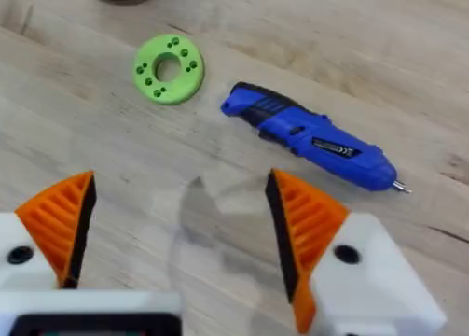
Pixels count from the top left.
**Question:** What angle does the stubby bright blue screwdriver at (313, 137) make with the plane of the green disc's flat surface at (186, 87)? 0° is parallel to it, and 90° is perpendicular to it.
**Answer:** 1°

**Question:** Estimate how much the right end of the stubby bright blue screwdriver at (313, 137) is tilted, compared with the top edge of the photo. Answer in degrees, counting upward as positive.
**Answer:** -31

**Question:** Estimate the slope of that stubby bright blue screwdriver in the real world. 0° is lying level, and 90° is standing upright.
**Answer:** 1°

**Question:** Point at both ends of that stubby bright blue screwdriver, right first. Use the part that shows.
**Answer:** (408, 194) and (231, 89)

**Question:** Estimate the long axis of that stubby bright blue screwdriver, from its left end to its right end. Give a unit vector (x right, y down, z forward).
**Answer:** (0.84, 0.54, -0.03)

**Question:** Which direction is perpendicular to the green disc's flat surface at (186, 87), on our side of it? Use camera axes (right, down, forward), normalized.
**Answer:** (-0.02, -0.02, -1.00)

